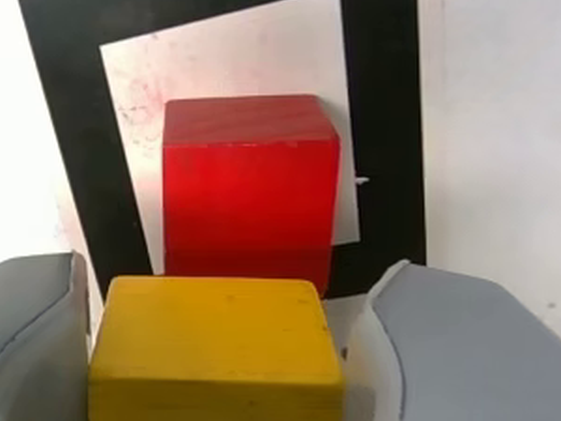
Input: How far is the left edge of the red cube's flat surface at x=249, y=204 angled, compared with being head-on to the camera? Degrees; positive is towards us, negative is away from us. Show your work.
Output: Normal (right, down, forward): x=0.09, y=0.37, z=-0.92
Result: 4
